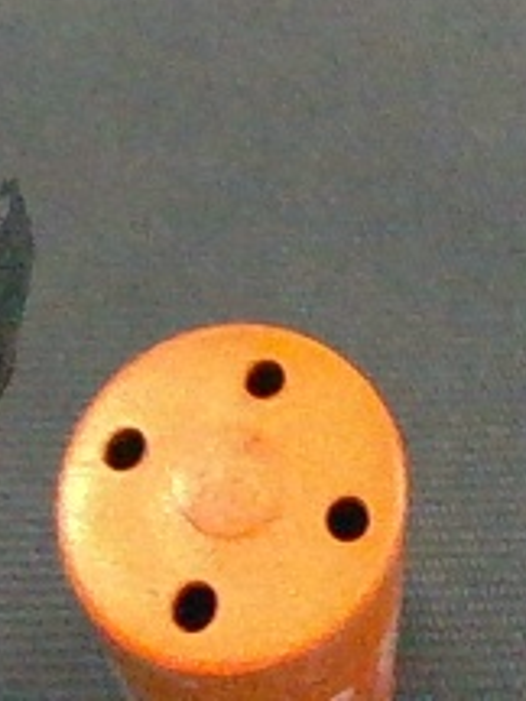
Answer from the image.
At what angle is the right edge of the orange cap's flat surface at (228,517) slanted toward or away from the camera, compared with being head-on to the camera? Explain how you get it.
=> Normal (right, down, forward): [-0.04, -0.45, -0.89]
Result: toward the camera by 4°
